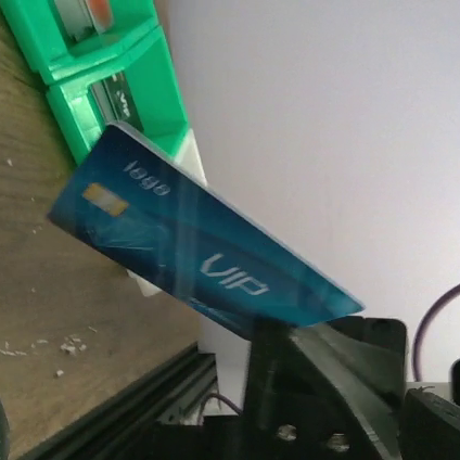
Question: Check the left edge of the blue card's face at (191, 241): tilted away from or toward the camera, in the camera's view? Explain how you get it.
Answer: Normal (right, down, forward): x=-0.22, y=0.73, z=-0.65
Result: away from the camera

